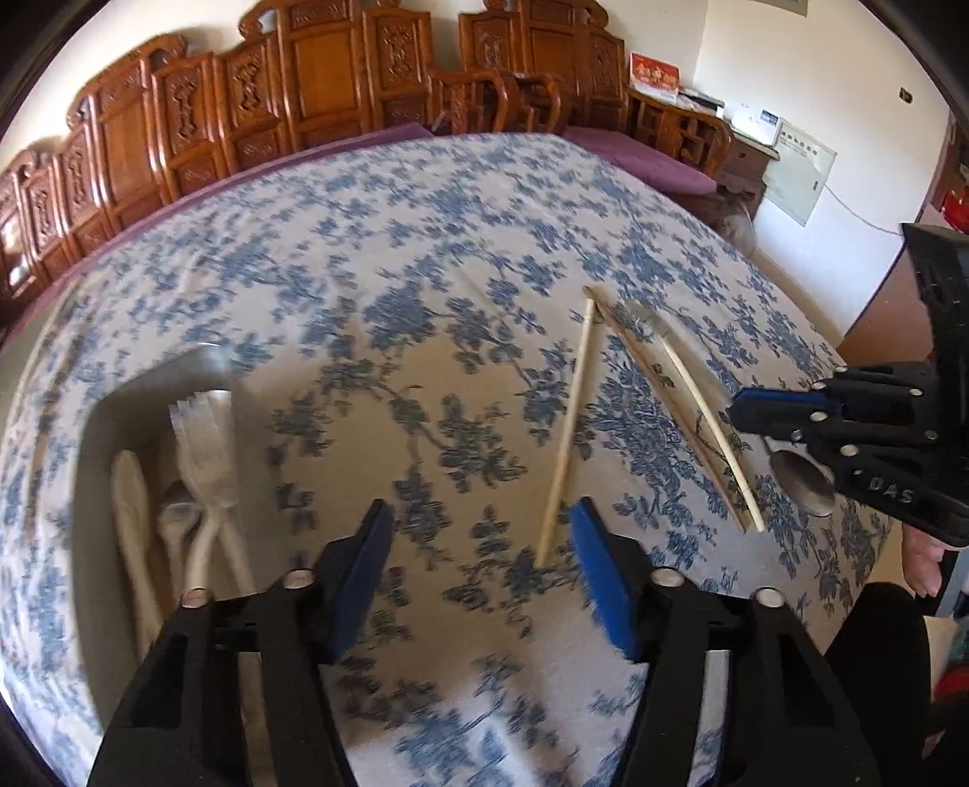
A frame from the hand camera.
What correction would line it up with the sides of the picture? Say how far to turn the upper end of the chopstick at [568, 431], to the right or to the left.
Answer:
turn it 11 deg left
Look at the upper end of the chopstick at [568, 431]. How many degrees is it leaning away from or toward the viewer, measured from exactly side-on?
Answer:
39 deg away
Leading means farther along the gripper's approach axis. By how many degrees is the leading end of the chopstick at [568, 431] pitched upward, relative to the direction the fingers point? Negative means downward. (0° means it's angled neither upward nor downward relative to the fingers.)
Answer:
41
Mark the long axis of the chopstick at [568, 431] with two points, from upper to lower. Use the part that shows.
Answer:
[591, 293] and [537, 567]
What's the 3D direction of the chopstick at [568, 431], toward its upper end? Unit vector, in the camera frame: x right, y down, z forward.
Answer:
x=0.29, y=-0.77, z=0.57
